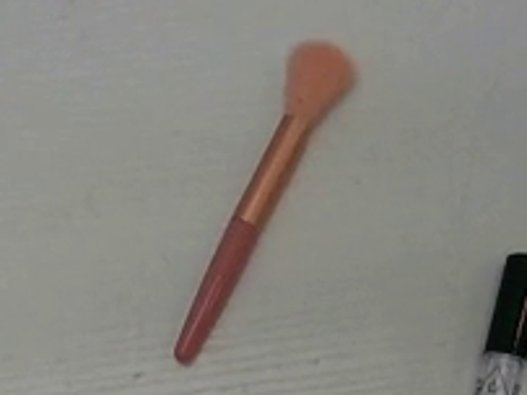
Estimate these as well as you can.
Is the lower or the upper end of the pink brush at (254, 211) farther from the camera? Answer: Upper
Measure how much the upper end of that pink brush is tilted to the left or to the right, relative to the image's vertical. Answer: Right by 26 degrees
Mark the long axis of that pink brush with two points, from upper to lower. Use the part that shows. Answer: (336, 47) and (179, 362)
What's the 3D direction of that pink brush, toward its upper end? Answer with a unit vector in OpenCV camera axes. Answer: (0.43, -0.85, 0.31)
